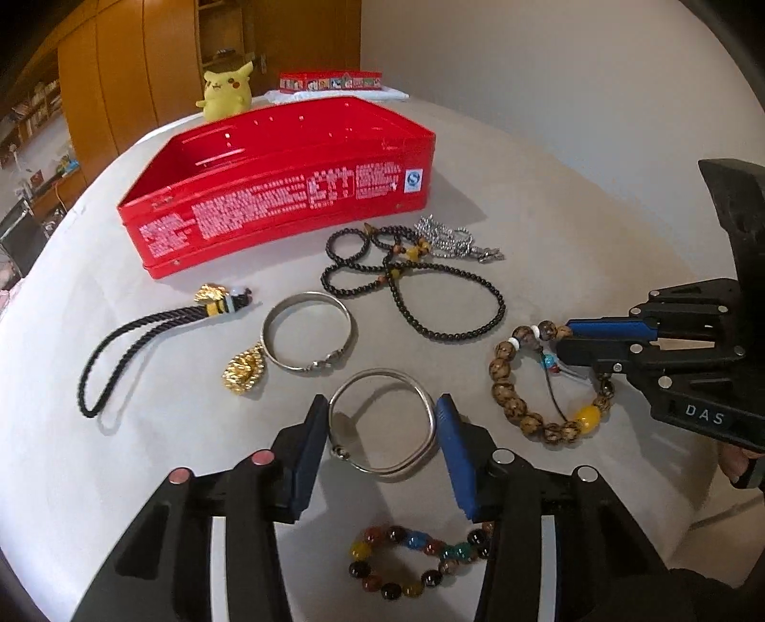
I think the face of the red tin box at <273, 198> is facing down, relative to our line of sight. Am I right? Yes
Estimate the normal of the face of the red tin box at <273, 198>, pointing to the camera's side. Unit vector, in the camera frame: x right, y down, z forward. [0.39, 0.70, -0.60]
